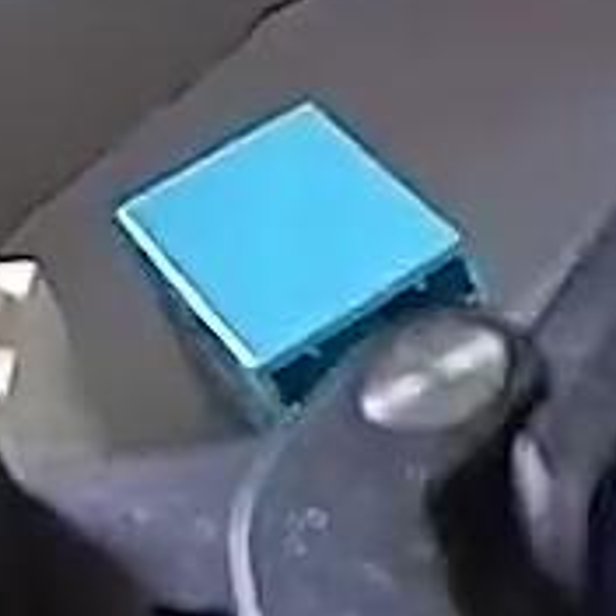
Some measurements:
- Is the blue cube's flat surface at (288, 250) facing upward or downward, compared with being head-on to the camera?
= Up.
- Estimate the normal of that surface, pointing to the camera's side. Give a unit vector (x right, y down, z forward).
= (-0.32, -0.71, -0.62)
